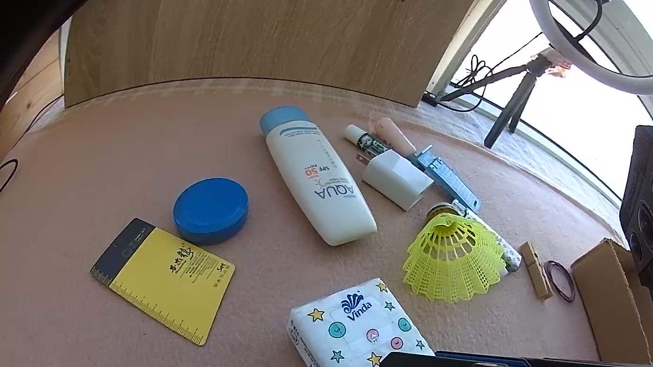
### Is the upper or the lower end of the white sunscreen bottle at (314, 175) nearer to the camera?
Lower.

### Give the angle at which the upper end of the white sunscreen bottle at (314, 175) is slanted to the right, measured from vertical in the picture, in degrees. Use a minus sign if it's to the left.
-30

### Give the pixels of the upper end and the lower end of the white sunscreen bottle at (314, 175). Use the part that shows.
(274, 107) and (354, 244)

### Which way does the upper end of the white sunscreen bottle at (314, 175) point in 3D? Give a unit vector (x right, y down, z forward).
x=-0.42, y=-0.71, z=0.56

